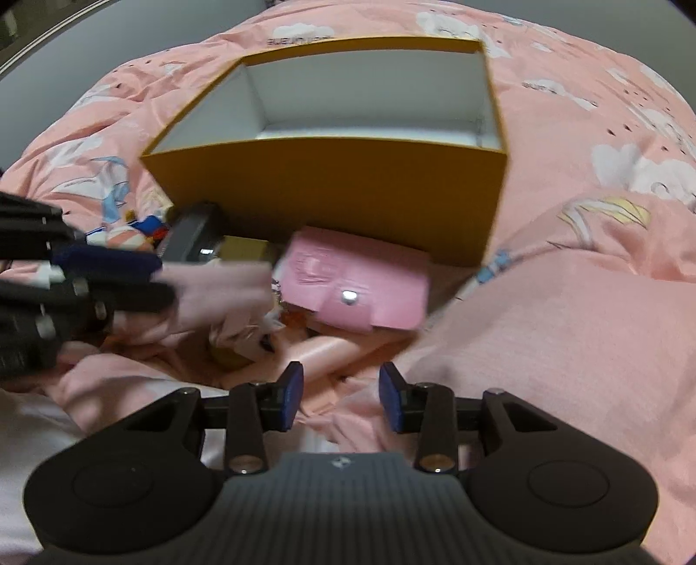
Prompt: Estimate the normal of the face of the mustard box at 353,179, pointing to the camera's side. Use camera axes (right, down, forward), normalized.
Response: [-0.27, 0.84, -0.47]

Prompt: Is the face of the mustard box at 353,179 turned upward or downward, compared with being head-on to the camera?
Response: Down

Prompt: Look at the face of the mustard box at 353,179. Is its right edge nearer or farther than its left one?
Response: Nearer

